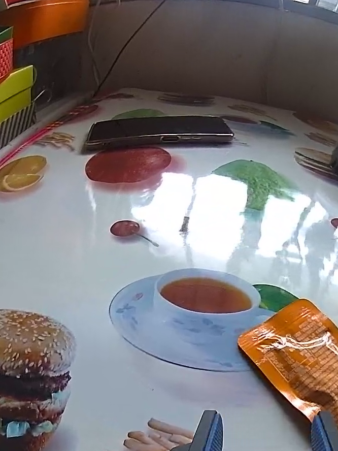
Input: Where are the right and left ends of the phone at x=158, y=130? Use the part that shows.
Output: x=234, y=131 and x=83, y=137
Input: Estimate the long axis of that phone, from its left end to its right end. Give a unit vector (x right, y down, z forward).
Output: (0.99, -0.06, 0.09)
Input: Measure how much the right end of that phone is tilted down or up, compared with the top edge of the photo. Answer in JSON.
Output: {"direction": "up", "degrees": 2}
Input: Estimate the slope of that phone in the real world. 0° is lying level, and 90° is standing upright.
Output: 0 degrees
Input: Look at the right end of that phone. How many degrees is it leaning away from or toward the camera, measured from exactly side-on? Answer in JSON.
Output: {"direction": "away", "degrees": 3}
